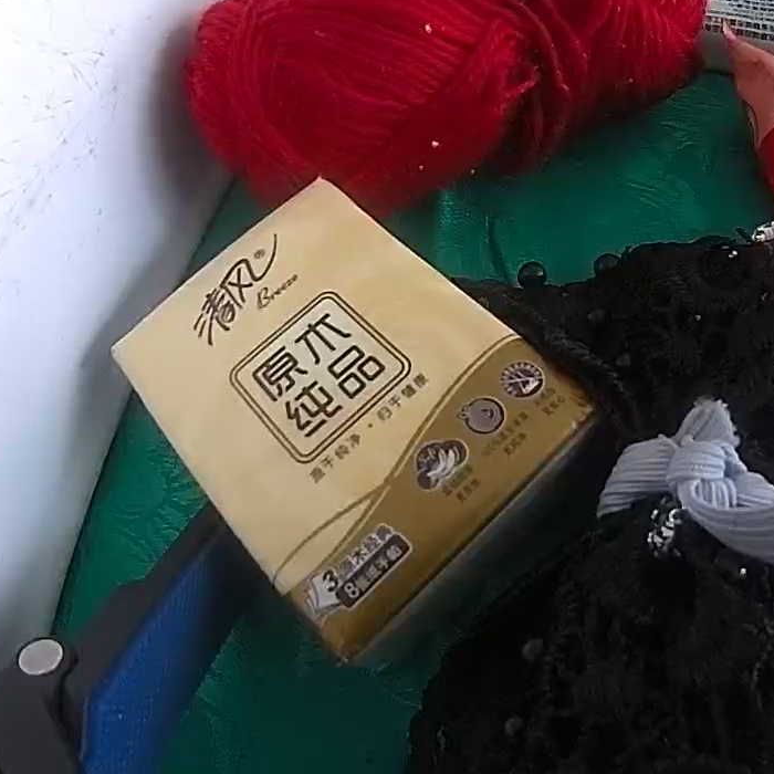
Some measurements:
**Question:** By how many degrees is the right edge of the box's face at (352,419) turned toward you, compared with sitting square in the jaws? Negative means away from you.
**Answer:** 1

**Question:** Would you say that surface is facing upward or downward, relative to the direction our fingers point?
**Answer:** up

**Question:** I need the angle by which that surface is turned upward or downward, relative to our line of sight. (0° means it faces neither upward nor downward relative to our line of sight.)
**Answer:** up by 22°

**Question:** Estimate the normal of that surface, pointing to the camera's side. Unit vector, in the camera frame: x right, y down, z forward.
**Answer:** x=-0.22, y=-0.40, z=-0.89

